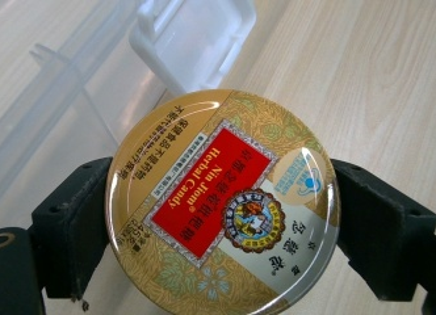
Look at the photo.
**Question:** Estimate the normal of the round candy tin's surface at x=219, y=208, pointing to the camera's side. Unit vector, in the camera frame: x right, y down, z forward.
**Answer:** [0.07, -0.19, -0.98]

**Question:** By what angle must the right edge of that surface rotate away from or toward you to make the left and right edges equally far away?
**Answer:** Turn it toward me by 4 degrees.

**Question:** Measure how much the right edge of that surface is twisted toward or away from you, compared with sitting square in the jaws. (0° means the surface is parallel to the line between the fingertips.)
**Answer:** Toward by 1 degree.

